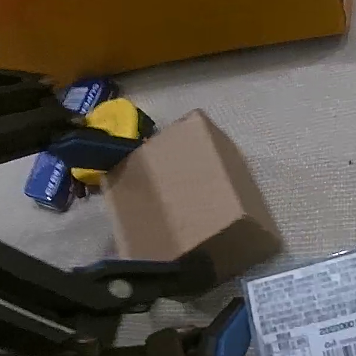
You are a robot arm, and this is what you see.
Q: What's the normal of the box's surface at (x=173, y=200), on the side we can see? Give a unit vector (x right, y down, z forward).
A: x=-0.50, y=-0.41, z=-0.76
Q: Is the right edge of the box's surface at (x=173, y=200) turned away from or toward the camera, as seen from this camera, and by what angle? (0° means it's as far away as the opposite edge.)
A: 33° toward
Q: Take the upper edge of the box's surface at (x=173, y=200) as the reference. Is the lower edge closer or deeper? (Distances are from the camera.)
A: closer
